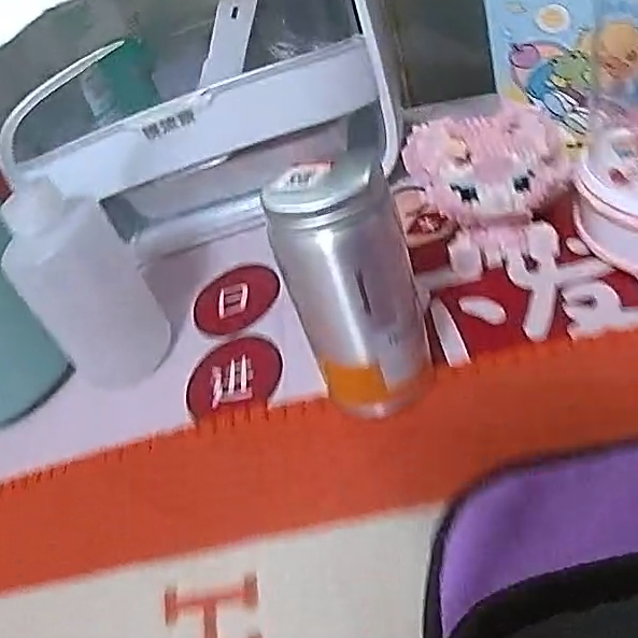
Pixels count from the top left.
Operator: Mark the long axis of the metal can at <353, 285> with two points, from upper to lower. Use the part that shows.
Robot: <323, 156> and <384, 415>
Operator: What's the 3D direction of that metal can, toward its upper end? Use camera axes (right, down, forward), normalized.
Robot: [-0.24, -0.82, -0.53]
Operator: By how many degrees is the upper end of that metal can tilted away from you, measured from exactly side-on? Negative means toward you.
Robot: -31
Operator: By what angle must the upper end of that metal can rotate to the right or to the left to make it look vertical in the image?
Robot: Turn it 13° to the right.
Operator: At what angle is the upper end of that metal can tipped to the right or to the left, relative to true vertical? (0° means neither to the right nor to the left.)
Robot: 4° to the right.
